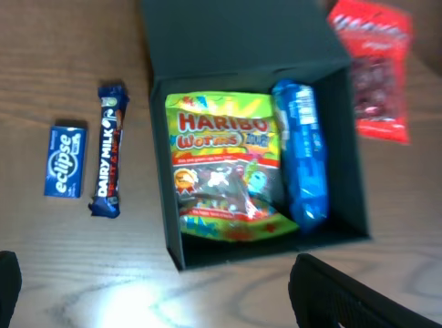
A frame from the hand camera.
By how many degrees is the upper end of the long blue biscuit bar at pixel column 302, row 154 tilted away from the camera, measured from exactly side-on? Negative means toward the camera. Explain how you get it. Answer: Ends: upper column 290, row 78; lower column 314, row 231
Axis, lower to upper (right, down, forward): [-0.15, -0.99, -0.04]
Result: -3
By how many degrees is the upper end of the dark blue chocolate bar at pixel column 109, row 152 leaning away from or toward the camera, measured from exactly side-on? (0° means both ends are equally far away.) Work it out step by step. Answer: Ends: upper column 115, row 85; lower column 104, row 217
Axis, lower to upper (right, down, forward): [0.07, -1.00, 0.04]
Result: away from the camera by 3 degrees
